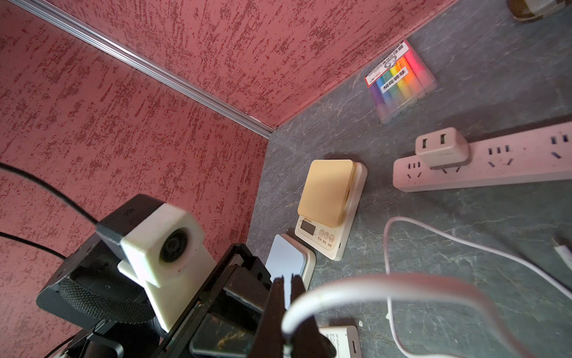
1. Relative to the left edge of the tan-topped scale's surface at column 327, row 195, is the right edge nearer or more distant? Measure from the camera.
nearer
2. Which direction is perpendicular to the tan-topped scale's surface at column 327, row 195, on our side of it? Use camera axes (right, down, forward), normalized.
[-0.80, -0.32, -0.51]
